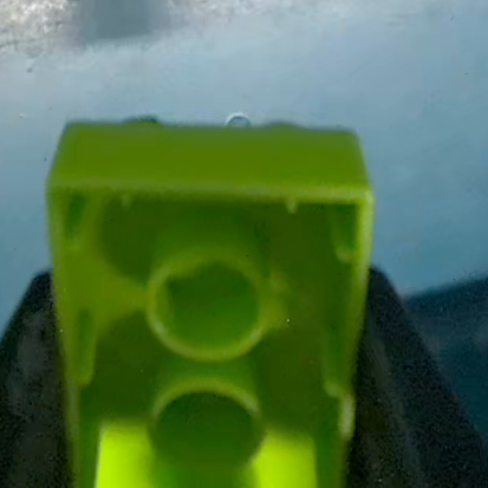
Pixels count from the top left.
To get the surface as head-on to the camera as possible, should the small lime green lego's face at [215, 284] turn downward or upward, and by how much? turn it 31° upward
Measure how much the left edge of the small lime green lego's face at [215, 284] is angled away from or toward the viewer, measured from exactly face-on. 6° toward the viewer
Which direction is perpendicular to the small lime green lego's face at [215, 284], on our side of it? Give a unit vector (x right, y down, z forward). x=0.12, y=0.48, z=-0.87
